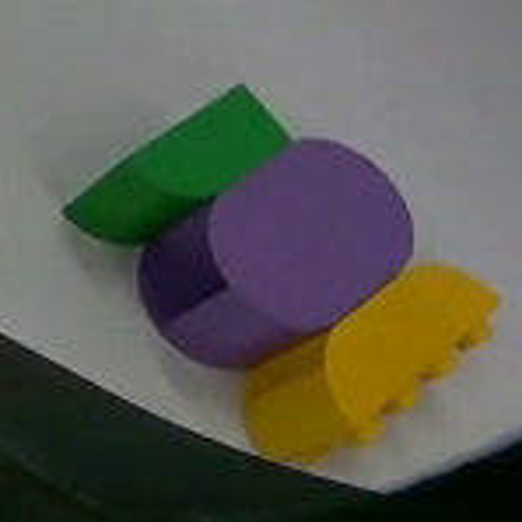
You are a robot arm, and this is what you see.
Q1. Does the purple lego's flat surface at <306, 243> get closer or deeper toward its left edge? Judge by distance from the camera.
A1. closer

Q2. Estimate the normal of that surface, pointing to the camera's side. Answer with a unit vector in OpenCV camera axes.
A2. (0.57, -0.38, -0.73)

